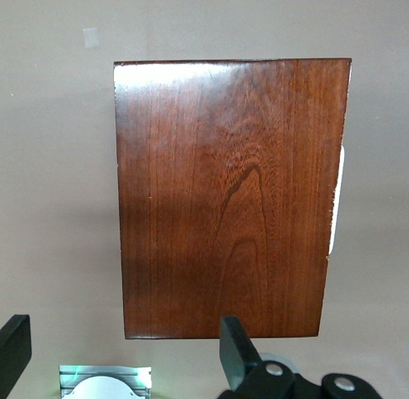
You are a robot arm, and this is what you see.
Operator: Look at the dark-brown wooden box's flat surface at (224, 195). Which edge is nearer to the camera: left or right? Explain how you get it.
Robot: Normal (right, down, forward): x=0.16, y=0.23, z=-0.96
Result: Left.
